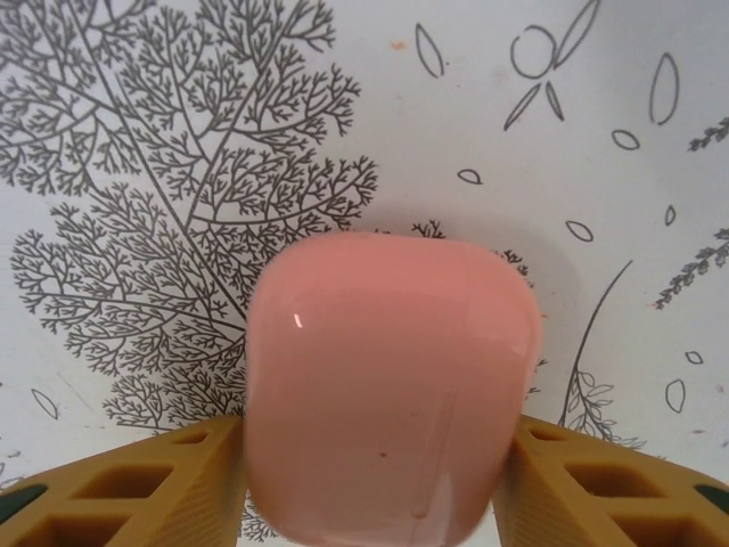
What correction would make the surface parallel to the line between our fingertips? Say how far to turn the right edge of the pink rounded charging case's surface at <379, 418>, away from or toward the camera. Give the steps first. Normal (right, down, forward): x=0.00, y=0.37, z=-0.93
Line between the fingertips: x=1.00, y=-0.01, z=-0.01
Result: 0°
